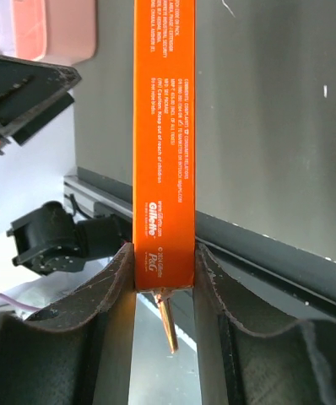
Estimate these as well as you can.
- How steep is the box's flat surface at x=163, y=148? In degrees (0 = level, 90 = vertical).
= 58 degrees
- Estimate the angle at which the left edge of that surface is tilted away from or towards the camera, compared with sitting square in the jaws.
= 1 degree towards the camera
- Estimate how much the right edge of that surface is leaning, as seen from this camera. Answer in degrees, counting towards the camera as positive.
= 0
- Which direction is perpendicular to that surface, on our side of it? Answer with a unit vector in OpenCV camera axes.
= (0.01, -0.01, -1.00)
